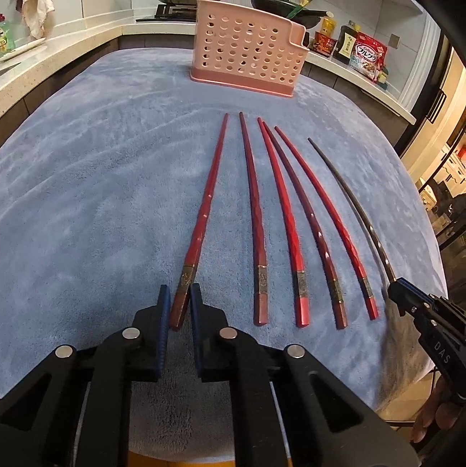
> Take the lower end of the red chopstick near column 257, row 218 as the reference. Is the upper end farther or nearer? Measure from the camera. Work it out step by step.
Ends: upper column 240, row 112; lower column 261, row 325
Axis, lower to upper (right, down, forward): [-0.01, -0.86, 0.50]
Result: farther
